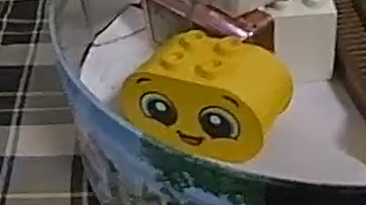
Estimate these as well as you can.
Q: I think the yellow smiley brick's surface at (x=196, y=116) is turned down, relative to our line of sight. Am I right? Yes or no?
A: Yes
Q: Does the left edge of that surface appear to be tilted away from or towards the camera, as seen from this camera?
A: Away
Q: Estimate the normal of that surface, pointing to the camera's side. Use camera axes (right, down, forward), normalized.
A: x=-0.46, y=0.57, z=-0.68
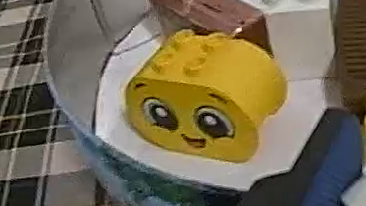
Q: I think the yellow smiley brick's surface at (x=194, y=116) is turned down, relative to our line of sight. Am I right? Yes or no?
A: Yes
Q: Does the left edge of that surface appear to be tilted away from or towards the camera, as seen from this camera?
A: Away
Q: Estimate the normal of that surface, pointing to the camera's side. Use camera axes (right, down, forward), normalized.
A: x=-0.47, y=0.62, z=-0.63
